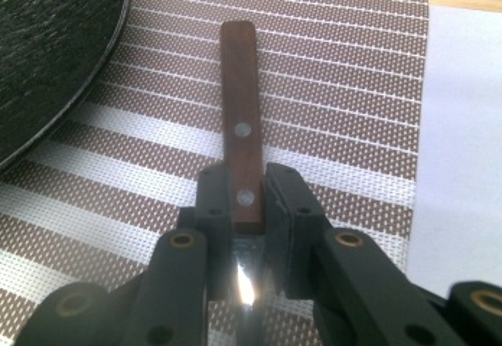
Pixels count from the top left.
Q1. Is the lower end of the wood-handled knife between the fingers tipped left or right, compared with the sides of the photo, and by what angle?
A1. 3 deg right

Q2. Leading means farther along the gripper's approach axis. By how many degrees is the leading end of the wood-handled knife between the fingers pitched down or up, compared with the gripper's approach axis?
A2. 48 deg up

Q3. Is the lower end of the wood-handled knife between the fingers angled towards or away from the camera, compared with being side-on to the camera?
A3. Towards

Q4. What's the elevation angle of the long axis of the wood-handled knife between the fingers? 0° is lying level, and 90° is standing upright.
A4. 3 deg

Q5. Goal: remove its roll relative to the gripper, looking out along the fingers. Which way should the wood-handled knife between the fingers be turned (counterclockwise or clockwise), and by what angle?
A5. Turn it 1 deg clockwise

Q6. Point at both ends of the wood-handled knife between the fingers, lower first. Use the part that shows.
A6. (247, 224) and (237, 21)

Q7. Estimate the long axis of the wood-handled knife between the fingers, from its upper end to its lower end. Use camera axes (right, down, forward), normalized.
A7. [0.05, 0.91, -0.40]

